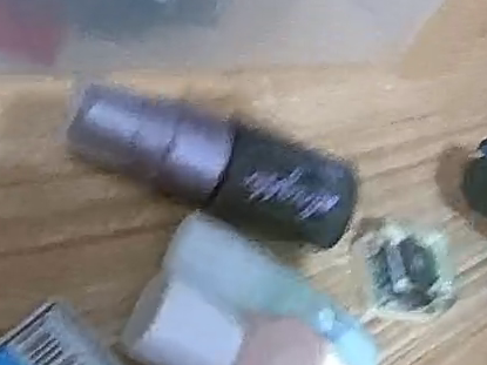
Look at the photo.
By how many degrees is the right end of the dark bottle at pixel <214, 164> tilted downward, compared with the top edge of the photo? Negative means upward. 21
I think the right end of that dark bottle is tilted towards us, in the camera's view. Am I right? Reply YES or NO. NO
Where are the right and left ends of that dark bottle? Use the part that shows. <351, 220> and <72, 111>
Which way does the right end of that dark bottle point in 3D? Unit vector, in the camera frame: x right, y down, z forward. (0.90, 0.33, 0.29)
